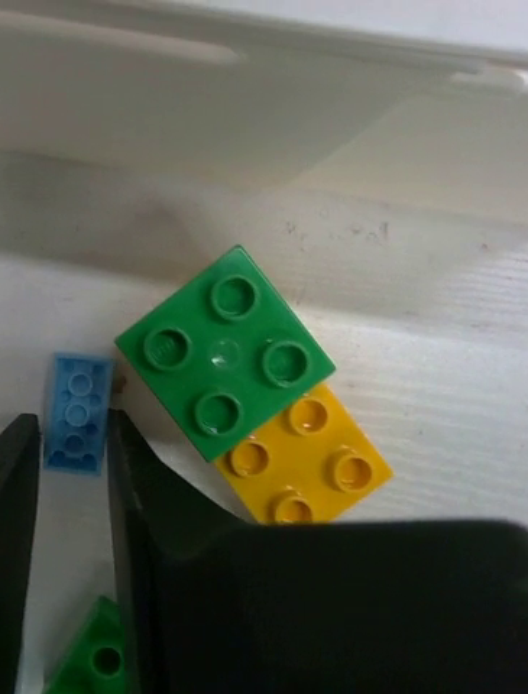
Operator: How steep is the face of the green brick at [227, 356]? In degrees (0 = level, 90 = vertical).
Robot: 1°.
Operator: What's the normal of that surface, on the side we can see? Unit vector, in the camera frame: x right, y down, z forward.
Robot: [0.19, 0.01, -0.98]
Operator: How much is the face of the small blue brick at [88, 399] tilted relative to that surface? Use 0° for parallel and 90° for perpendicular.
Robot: 3°.
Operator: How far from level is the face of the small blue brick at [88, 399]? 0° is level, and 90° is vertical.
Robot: 3°.
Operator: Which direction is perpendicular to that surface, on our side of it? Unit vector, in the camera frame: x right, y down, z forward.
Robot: [0.22, -0.02, -0.98]
